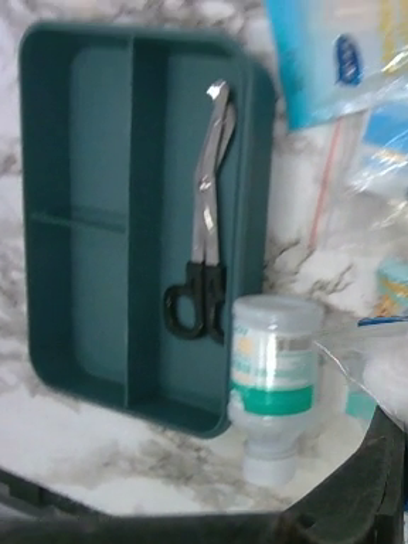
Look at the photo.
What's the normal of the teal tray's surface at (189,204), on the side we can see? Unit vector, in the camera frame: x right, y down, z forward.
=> x=-0.68, y=0.08, z=-0.73
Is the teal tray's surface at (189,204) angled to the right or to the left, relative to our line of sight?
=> Left.
